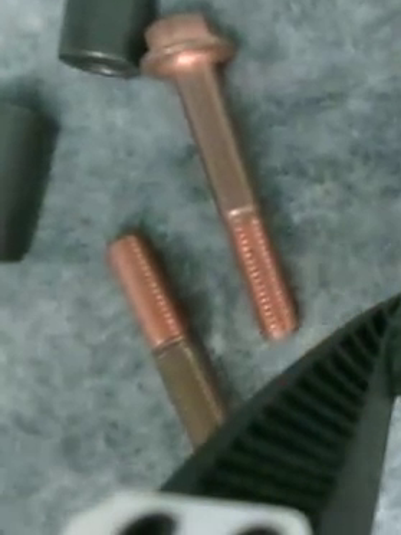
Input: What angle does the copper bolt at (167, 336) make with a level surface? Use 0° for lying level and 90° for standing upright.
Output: 1°.
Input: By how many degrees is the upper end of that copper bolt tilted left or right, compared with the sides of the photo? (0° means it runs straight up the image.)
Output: 24° left.
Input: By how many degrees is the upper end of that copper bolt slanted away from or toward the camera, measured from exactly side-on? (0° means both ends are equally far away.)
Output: 5° away from the camera.
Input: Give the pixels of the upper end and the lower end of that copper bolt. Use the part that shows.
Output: (123, 236) and (211, 437)
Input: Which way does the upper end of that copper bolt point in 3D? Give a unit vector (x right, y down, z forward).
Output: x=-0.39, y=-0.91, z=0.15
